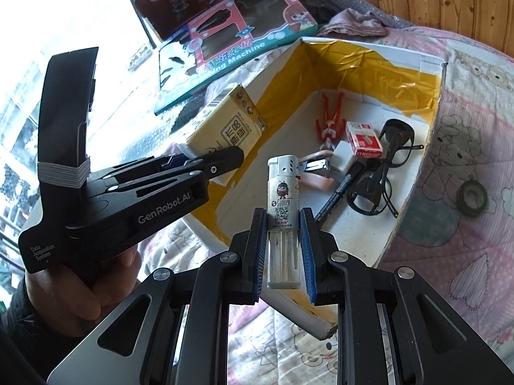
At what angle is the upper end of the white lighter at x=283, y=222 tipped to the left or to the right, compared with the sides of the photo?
0 degrees.

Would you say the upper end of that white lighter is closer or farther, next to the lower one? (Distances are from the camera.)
Farther.

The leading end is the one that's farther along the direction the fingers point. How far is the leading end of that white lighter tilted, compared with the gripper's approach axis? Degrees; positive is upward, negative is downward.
44

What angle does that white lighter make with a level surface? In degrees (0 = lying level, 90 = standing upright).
3 degrees.

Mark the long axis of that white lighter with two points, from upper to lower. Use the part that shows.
x=283, y=155 and x=283, y=288

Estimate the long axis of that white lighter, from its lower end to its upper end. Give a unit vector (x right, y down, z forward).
x=0.06, y=-0.92, z=0.38

